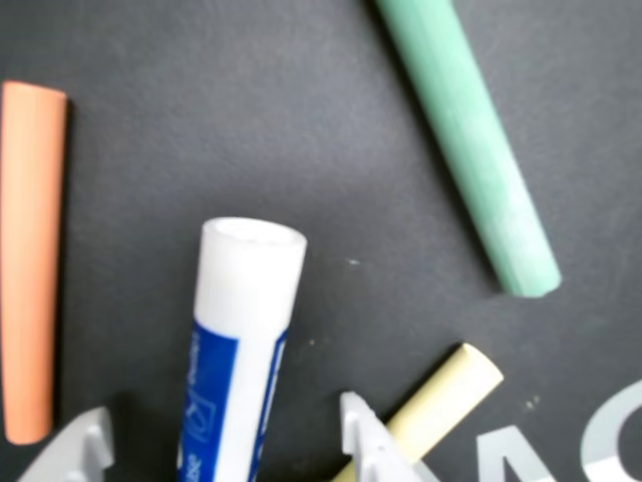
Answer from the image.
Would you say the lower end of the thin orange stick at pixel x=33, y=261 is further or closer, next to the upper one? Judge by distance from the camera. further
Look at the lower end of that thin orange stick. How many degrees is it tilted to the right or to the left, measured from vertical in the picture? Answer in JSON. {"direction": "left", "degrees": 2}
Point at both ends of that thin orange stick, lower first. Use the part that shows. x=31, y=443 and x=42, y=86
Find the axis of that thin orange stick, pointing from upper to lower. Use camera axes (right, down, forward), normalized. [-0.26, 0.93, 0.25]
